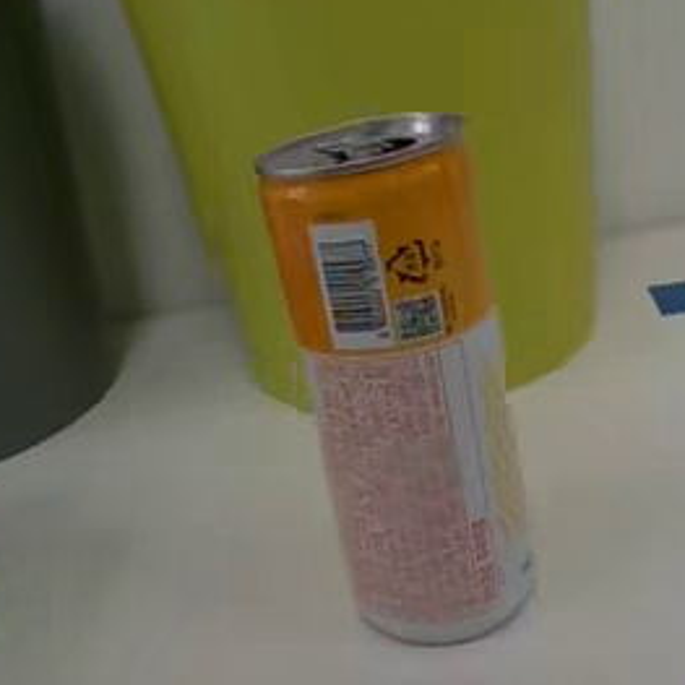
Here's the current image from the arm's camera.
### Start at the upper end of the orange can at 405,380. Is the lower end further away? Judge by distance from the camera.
yes

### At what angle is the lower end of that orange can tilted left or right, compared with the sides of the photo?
11° right

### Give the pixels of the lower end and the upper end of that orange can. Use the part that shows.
454,641 and 356,123

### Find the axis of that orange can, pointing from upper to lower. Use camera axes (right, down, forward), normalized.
x=0.19, y=0.90, z=0.39

